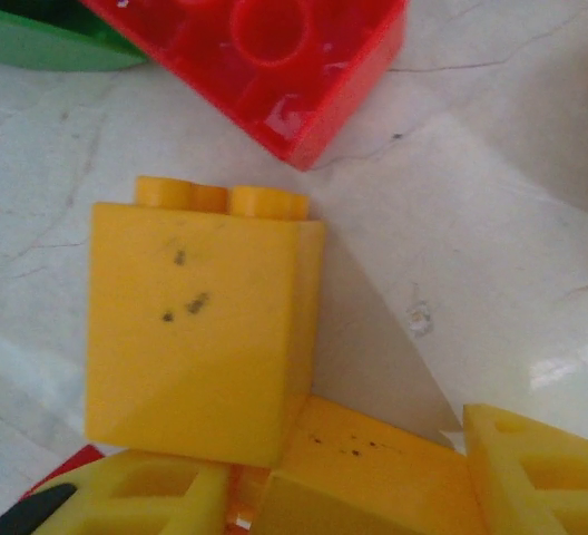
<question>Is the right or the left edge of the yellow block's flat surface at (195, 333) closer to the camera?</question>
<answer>right</answer>
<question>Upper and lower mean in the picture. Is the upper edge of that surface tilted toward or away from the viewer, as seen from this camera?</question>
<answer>toward</answer>
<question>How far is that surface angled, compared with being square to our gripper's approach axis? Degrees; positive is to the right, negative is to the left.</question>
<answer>-5</answer>
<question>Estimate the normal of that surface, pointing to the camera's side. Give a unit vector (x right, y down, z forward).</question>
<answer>x=-0.20, y=0.10, z=-0.97</answer>
